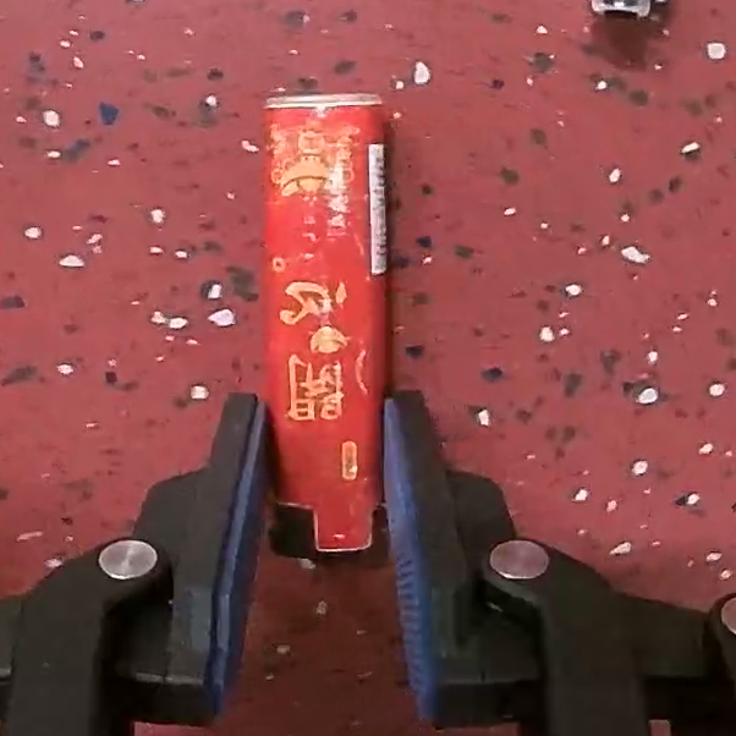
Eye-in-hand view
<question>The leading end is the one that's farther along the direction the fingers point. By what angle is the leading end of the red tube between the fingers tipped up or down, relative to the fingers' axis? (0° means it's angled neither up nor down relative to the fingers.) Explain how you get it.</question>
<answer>Ends: upper (325, 93); lower (327, 556)
Axis, lower to upper (right, down, forward): x=0.00, y=-0.98, z=-0.18
Fingers: x=-0.06, y=-0.44, z=0.90
Result: 74° up</answer>
